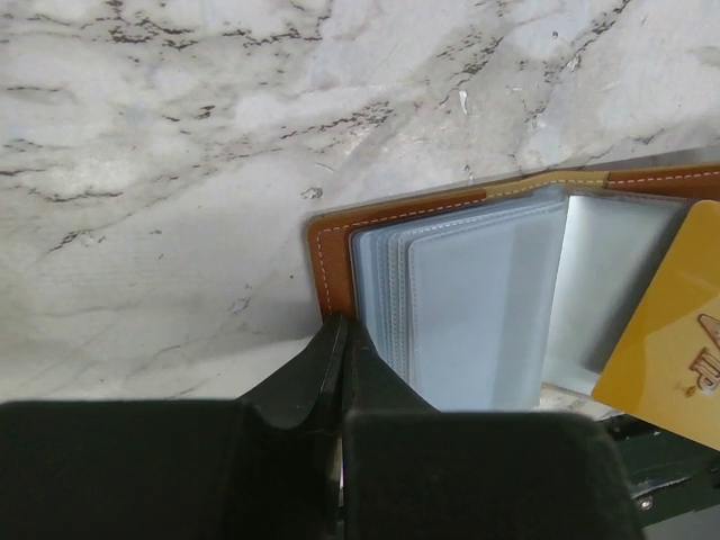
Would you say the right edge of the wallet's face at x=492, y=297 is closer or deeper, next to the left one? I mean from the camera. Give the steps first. Normal (right, down, forward): x=0.22, y=0.48, z=-0.85
Result: Deeper
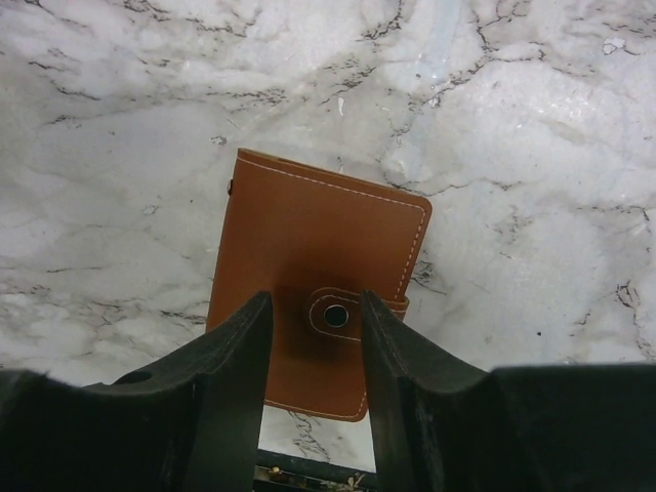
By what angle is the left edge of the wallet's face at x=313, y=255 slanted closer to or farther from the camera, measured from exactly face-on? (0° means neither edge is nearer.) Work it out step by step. Normal (right, down, forward): x=-0.05, y=0.27, z=-0.96
Result: 5 degrees farther from the camera
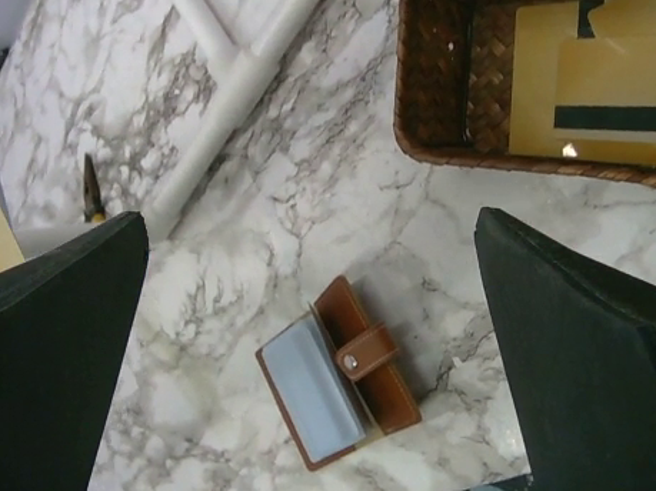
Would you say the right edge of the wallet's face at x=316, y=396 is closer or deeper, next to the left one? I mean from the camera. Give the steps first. Normal (right, down, forward): x=-0.68, y=0.18, z=-0.71
Result: Closer
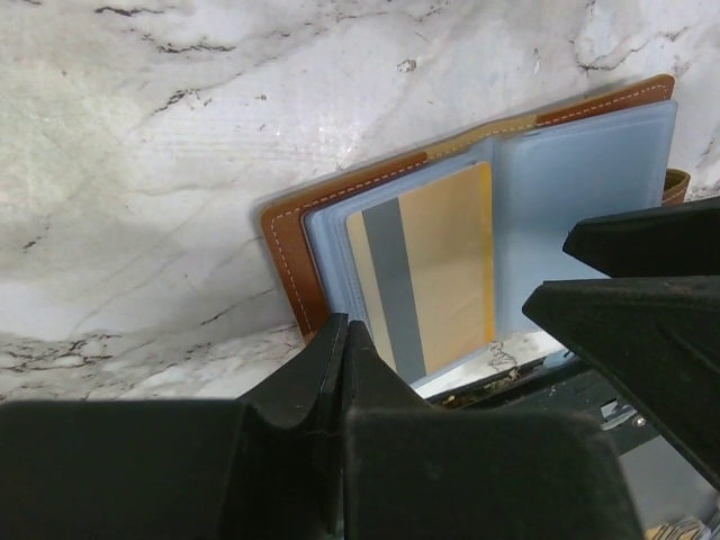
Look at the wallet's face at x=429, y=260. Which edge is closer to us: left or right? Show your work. Normal (right, down, forward): x=0.41, y=0.45, z=-0.79
Result: The left edge
